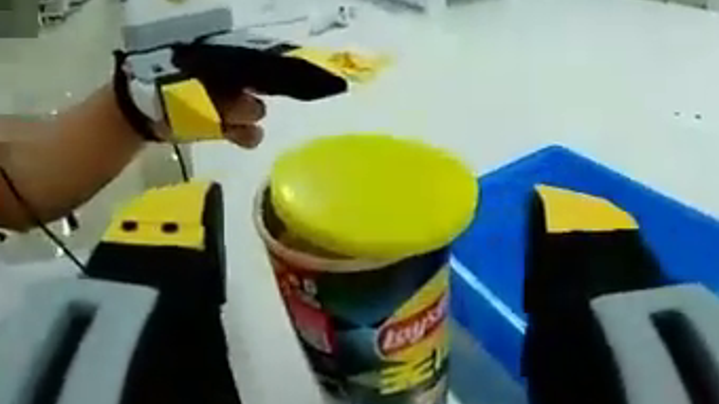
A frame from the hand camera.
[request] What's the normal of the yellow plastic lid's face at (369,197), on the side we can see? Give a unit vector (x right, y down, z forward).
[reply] (0.01, -0.72, -0.69)
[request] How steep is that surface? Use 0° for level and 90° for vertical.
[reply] 9 degrees
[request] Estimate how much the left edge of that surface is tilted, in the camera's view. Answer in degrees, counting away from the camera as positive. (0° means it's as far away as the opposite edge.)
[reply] -2
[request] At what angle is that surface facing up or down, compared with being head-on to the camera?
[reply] 47 degrees up
